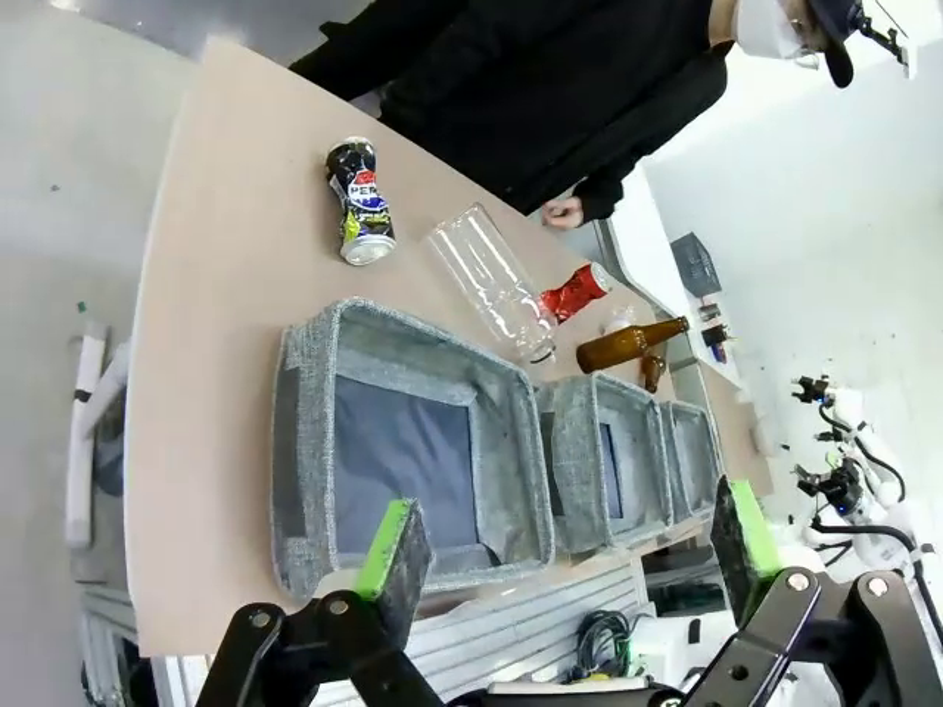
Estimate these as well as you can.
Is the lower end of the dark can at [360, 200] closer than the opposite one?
yes
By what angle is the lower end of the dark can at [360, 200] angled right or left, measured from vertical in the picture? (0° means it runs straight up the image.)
right by 15 degrees
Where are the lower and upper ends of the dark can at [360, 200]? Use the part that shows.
[377, 262] and [343, 139]
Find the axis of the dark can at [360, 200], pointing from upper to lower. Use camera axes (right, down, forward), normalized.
(0.31, 0.94, -0.17)
